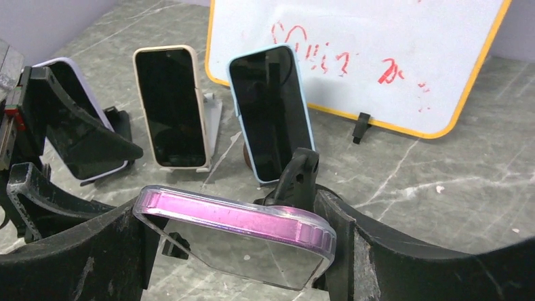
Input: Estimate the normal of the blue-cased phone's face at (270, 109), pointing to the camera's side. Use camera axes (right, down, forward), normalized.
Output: [0.06, 0.33, -0.94]
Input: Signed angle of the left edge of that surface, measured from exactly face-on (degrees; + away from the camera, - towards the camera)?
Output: -4
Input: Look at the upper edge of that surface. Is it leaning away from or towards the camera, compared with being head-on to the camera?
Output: towards
